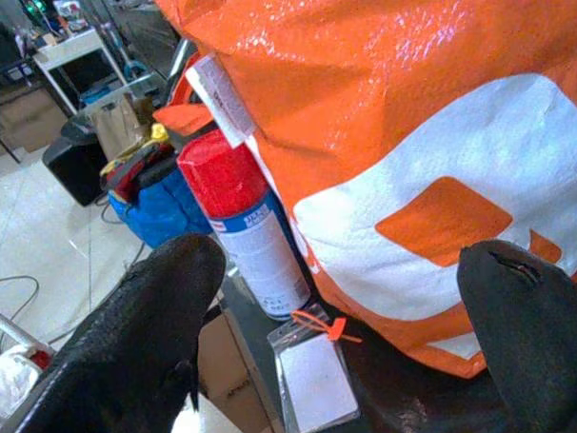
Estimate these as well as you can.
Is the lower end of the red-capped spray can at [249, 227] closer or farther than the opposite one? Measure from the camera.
farther
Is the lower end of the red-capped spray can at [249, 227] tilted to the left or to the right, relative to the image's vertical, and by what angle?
28 degrees to the right
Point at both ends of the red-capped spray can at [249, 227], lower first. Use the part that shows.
[295, 314] and [201, 136]
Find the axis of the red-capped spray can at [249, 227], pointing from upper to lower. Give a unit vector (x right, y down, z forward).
x=0.28, y=0.69, z=0.67
